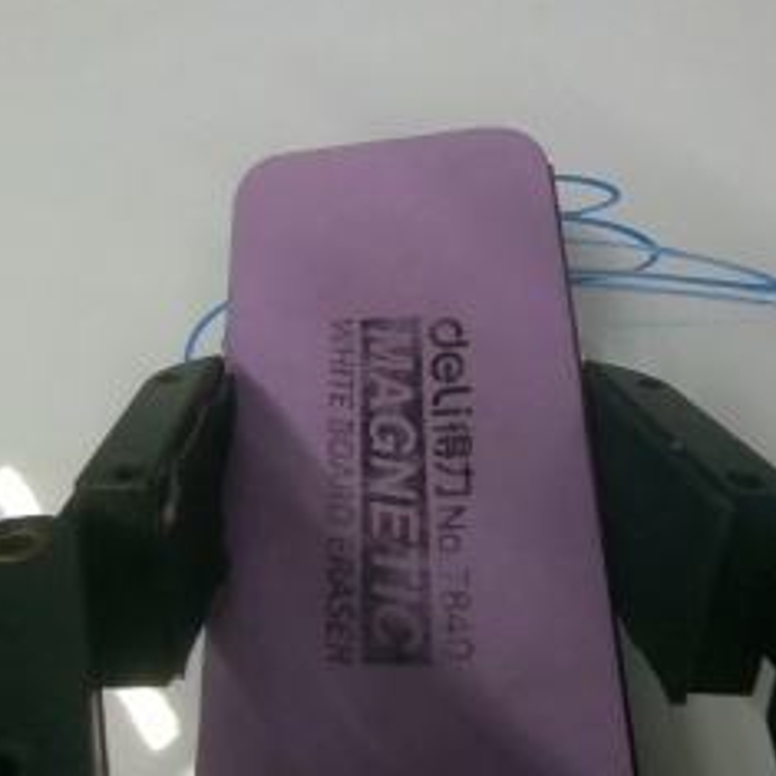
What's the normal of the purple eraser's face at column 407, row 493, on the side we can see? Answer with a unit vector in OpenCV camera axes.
(-0.07, -0.32, -0.95)
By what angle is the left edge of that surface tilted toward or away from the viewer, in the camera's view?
away from the viewer by 3°
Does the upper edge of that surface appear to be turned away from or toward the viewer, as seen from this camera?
away from the viewer
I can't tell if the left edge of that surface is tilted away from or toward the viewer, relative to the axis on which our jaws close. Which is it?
away from the viewer
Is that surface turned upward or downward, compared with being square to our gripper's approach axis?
upward
